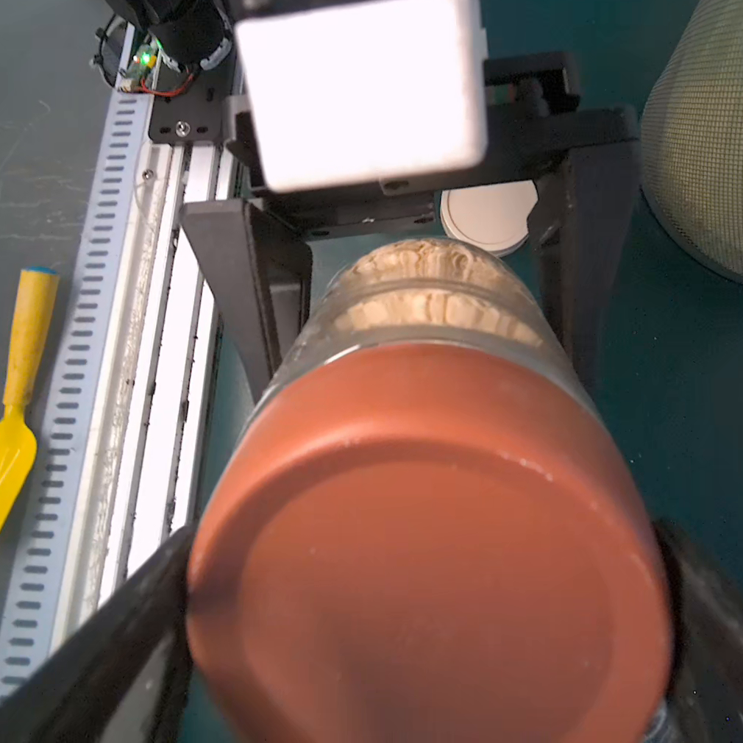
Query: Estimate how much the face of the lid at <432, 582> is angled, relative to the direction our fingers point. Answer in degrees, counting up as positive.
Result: 12
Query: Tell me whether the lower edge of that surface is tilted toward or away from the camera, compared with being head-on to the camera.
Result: Away
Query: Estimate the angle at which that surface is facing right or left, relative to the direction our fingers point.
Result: 3° left
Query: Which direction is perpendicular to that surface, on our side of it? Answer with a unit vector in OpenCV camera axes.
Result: (-0.13, 0.41, -0.90)
